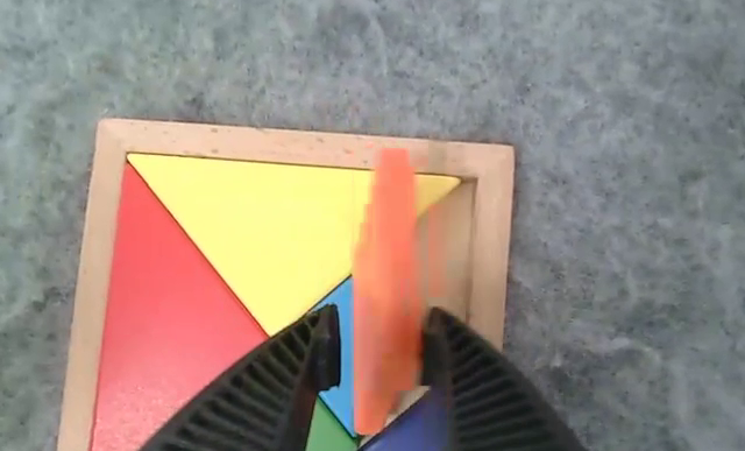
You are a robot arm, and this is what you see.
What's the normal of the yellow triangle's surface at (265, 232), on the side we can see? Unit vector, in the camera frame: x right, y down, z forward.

x=-0.07, y=-0.13, z=-0.99

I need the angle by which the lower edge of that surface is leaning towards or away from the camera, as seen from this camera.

towards the camera by 7 degrees

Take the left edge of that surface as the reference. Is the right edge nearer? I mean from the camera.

yes

